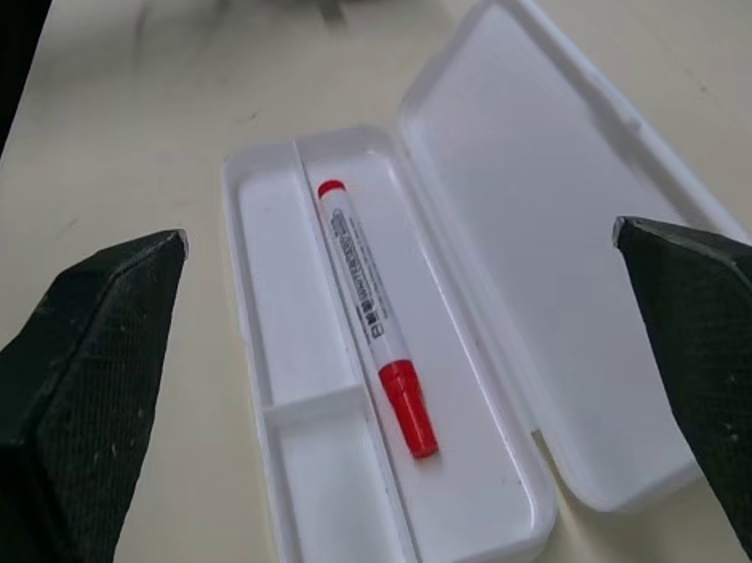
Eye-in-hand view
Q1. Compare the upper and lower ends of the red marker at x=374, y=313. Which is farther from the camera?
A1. upper

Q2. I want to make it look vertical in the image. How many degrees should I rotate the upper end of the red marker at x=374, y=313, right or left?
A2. turn it 21 degrees right

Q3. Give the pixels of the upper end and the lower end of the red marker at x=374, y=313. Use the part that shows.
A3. x=323, y=182 and x=429, y=455

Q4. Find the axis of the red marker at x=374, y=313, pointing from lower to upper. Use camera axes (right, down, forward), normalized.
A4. (-0.32, -0.80, 0.51)

